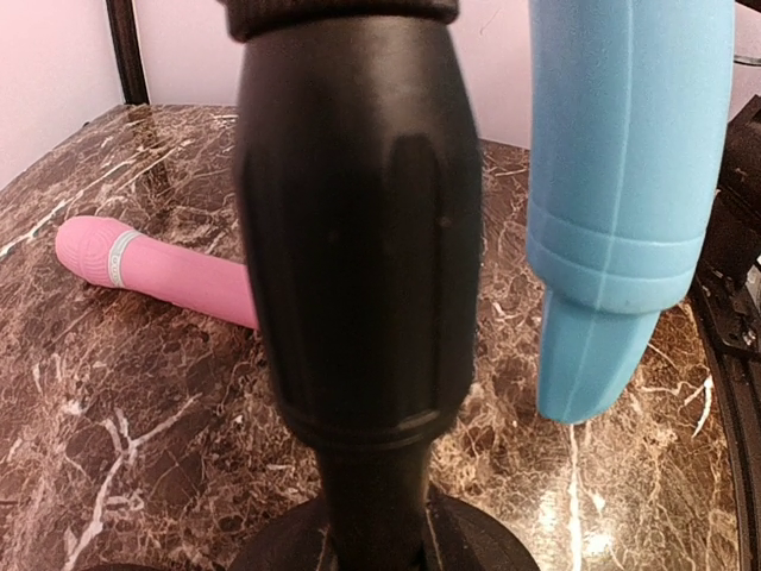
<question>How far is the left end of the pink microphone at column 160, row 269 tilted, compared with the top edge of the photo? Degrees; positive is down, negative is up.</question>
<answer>-19</answer>
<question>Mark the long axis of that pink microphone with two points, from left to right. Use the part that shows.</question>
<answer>column 57, row 233 and column 264, row 304</answer>
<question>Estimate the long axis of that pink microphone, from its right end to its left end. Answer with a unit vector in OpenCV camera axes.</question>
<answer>[-0.96, -0.28, -0.01]</answer>
